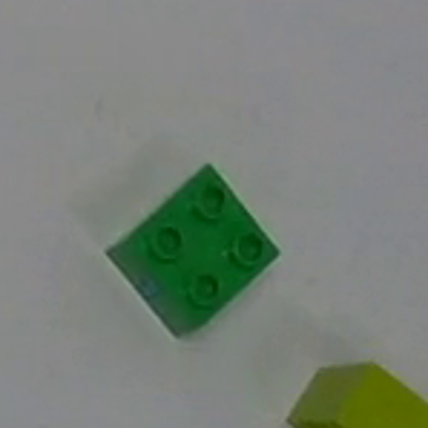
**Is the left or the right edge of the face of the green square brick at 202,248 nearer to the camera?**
Left

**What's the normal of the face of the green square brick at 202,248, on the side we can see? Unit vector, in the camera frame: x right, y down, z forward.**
[0.31, -0.16, -0.94]

